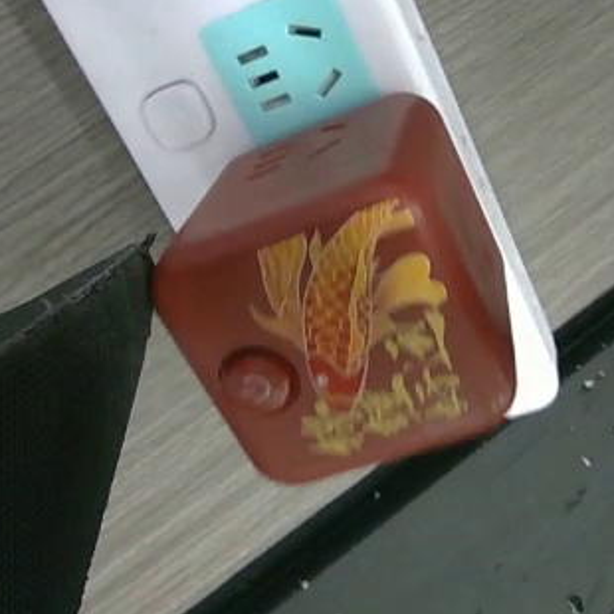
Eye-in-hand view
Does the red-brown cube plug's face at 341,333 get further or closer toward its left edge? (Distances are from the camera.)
Further
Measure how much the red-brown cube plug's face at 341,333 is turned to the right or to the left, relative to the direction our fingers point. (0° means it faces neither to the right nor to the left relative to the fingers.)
4 degrees left
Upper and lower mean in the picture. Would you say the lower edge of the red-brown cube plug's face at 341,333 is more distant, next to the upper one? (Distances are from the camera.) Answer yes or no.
Yes
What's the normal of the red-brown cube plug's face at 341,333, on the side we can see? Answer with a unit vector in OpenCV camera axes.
x=-0.17, y=0.51, z=-0.85
